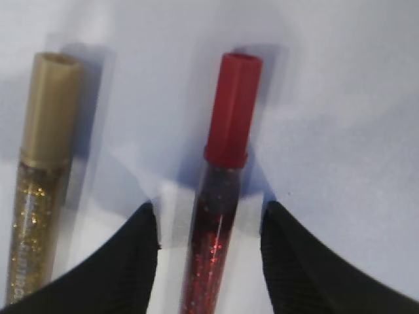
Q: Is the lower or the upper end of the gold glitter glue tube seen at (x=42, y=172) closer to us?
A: The upper end
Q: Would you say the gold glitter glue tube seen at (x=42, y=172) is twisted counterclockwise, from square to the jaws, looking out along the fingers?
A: No
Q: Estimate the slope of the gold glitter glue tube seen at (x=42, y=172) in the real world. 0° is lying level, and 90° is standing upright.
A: 2 degrees
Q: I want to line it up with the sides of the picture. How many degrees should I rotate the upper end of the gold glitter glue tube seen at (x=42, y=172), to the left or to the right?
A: Turn it 8 degrees to the left
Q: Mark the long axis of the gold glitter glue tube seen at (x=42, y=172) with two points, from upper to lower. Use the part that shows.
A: (x=58, y=53) and (x=24, y=303)
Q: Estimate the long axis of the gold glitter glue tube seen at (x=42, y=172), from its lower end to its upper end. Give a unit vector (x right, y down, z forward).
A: x=0.31, y=-0.86, z=-0.41
